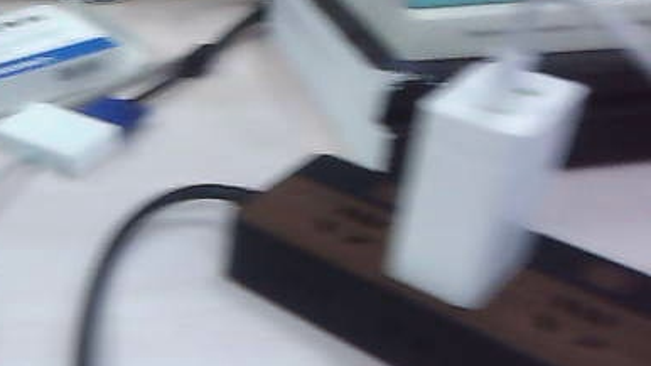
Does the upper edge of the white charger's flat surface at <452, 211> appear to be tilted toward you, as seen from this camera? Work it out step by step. Normal (right, down, forward): x=-0.57, y=0.40, z=-0.72
Result: Yep.
